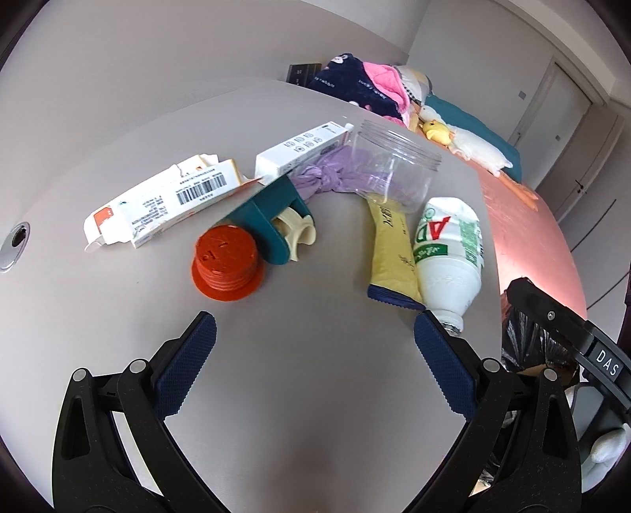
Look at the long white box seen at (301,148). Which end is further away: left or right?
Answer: the right end
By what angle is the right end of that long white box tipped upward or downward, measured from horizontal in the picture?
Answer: upward by 28°
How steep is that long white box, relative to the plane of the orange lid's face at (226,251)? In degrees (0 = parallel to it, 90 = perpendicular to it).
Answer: 0°
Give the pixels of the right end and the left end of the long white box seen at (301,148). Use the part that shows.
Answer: (351,124) and (254,175)
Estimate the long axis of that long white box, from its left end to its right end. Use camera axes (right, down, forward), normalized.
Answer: (0.53, -0.61, 0.58)
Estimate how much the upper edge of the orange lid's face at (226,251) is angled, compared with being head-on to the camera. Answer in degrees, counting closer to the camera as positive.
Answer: -35
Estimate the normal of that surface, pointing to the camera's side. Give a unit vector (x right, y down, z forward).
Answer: (0.23, -0.55, -0.80)
